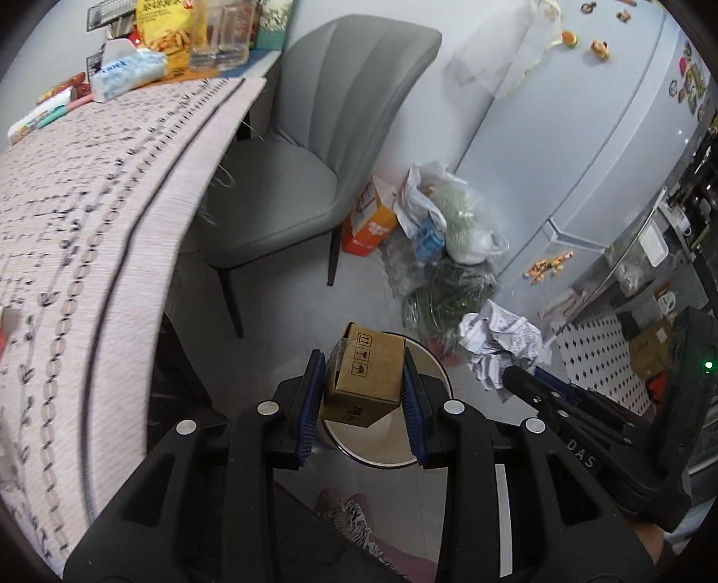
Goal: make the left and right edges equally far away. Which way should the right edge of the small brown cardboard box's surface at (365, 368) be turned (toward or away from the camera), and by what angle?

Turn it 15° toward the camera.

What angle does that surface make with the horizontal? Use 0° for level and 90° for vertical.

5°.

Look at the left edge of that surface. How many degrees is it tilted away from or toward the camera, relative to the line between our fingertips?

12° toward the camera.

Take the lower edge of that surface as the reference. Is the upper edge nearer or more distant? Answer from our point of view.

More distant.

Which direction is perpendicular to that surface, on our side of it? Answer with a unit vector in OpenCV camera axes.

[0.23, -0.52, -0.82]

